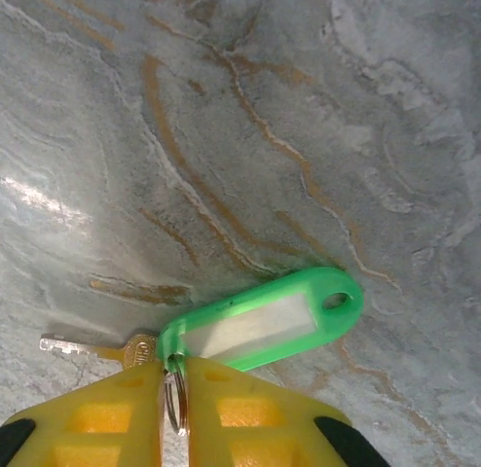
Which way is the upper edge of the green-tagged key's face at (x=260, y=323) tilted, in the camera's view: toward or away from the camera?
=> Toward
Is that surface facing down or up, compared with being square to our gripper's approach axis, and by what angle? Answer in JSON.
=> {"direction": "down", "degrees": 1}
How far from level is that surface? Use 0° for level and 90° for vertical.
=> 2°
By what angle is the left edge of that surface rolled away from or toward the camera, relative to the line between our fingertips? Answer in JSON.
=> {"direction": "away", "degrees": 5}
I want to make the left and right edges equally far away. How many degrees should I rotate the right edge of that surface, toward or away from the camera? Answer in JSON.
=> {"turn": "toward", "degrees": 8}
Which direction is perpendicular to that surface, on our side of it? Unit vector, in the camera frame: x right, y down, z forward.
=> (0.08, 0.44, -0.89)
